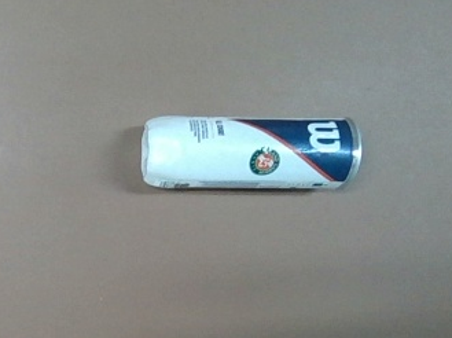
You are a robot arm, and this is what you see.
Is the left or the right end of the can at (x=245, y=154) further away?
Right
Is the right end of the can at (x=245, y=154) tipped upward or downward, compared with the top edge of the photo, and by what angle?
0 degrees
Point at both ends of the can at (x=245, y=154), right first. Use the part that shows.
(x=361, y=155) and (x=141, y=154)
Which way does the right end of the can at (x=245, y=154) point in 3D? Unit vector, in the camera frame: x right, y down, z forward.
x=0.97, y=0.03, z=0.25
